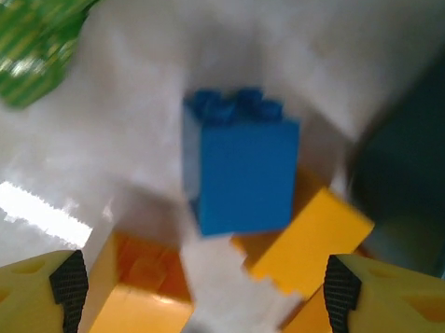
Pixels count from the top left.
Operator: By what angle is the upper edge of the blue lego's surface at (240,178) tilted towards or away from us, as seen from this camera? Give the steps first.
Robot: Normal (right, down, forward): [0.25, 0.40, -0.88]
Result: 27 degrees towards us.
